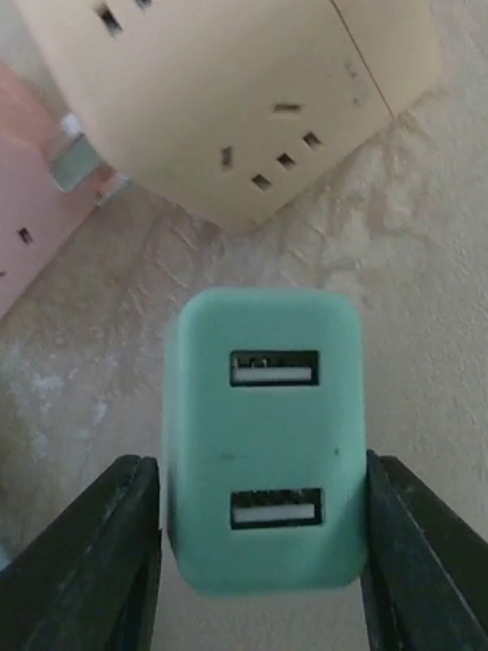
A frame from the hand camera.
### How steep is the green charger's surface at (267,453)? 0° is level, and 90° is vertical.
27 deg

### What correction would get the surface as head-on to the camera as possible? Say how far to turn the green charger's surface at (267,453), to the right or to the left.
turn it 4 deg to the left

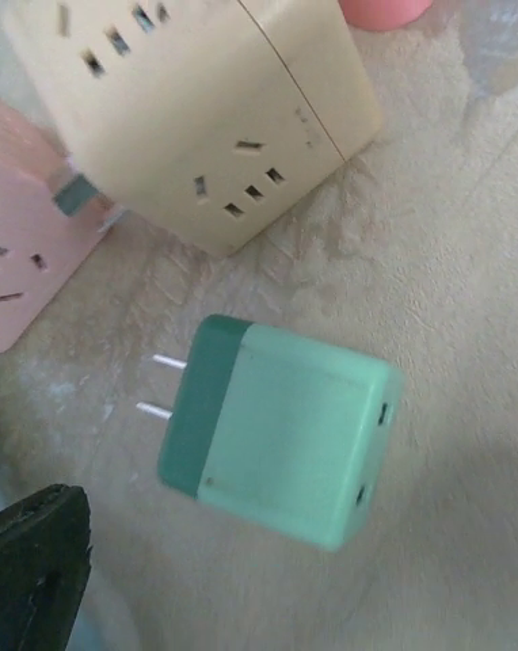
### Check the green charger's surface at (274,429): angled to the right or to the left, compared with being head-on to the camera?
to the left

